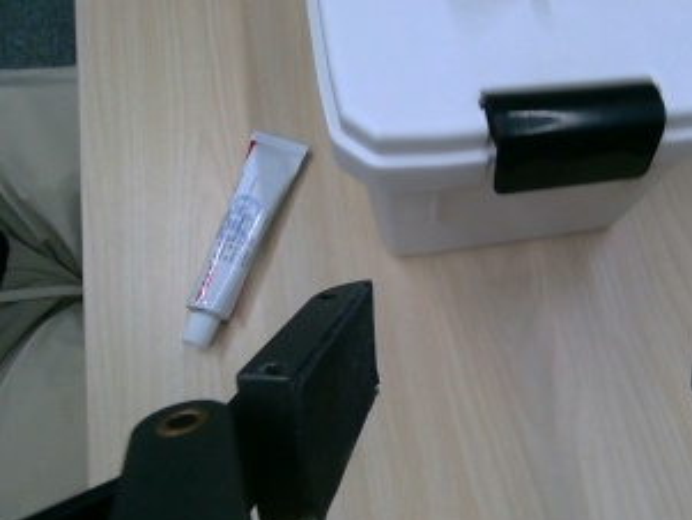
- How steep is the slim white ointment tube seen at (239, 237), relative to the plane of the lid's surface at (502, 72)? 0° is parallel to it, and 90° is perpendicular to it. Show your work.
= Ends: lower (192, 343); upper (284, 136)
Axis, upper to lower (right, down, forward): [-0.30, 0.89, -0.35]
Other normal: [-0.12, -0.30, -0.94]
Result: 6 degrees
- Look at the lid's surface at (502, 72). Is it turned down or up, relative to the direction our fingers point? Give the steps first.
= Normal (right, down, forward): [-0.12, -0.30, -0.94]
Fingers: [0.25, -0.28, 0.93]
Result: Up
